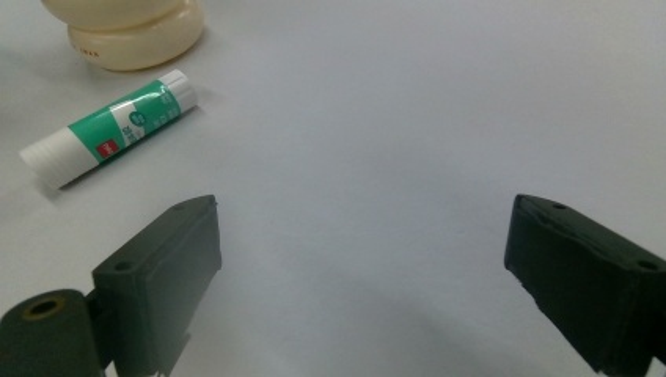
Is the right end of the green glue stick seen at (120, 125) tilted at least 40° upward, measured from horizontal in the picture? Nope.
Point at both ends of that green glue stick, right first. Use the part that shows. (190, 83) and (36, 174)
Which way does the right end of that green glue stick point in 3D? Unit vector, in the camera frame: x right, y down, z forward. (0.65, -0.62, 0.44)
